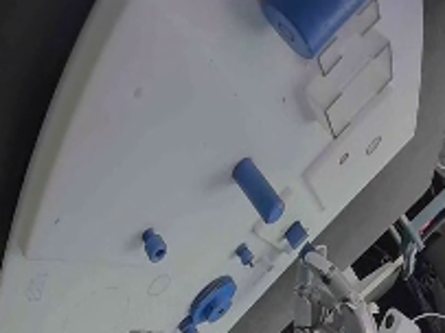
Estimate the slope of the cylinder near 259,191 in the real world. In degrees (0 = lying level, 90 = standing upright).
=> 85 degrees.
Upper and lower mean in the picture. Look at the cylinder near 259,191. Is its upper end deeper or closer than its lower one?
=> Deeper.
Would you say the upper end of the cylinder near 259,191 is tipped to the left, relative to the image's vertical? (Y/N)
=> Y
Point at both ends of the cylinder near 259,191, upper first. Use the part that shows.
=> 239,163 and 277,219
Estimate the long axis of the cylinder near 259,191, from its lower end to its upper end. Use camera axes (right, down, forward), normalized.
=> (-0.55, -0.64, 0.54)
